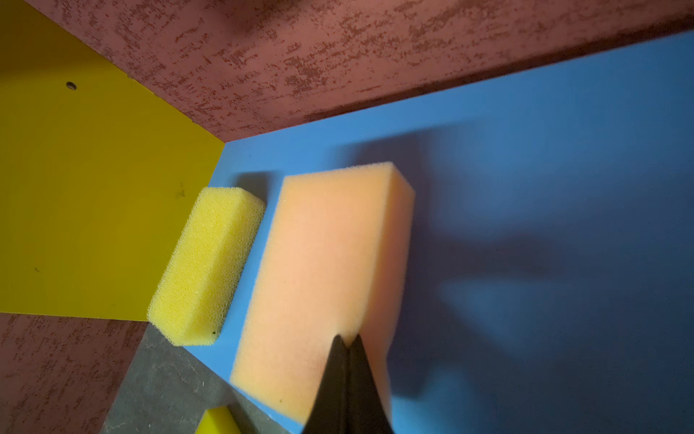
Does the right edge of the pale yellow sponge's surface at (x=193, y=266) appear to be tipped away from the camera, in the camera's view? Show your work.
Normal (right, down, forward): (-0.51, -0.36, -0.78)
Result: No.
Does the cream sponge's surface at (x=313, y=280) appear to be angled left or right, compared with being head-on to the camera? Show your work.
Normal (right, down, forward): (-0.53, -0.33, -0.78)
Result: Left.
